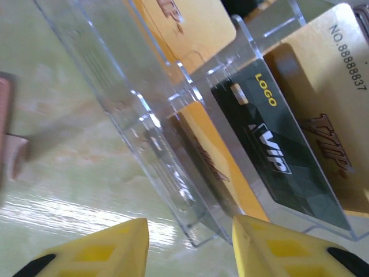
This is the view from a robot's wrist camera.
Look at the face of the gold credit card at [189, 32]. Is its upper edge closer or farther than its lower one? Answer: closer
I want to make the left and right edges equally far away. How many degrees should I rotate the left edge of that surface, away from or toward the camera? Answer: turn it toward the camera by 44 degrees
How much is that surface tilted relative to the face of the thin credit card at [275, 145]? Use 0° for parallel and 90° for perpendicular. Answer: 16 degrees
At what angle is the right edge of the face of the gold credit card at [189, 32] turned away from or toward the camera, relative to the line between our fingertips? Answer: toward the camera by 44 degrees
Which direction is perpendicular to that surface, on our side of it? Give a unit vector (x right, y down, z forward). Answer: [-0.69, 0.53, -0.49]
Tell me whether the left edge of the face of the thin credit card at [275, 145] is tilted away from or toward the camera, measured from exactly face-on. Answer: away from the camera
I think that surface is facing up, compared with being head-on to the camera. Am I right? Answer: no
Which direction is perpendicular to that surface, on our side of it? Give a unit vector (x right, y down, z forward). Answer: [-0.81, 0.54, -0.24]
